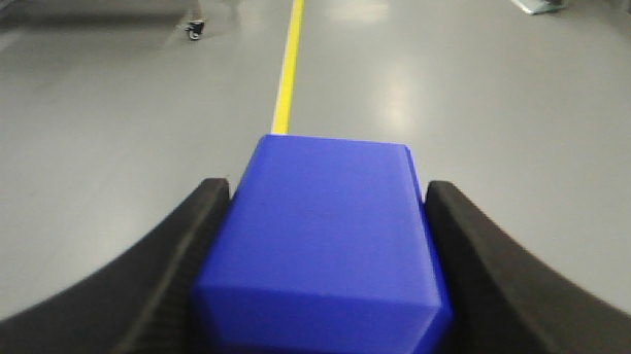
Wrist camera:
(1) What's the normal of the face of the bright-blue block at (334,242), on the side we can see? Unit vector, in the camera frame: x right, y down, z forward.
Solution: x=0.00, y=-0.85, z=-0.53
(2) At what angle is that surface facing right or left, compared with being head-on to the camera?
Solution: 1° right
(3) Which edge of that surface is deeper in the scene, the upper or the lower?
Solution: upper
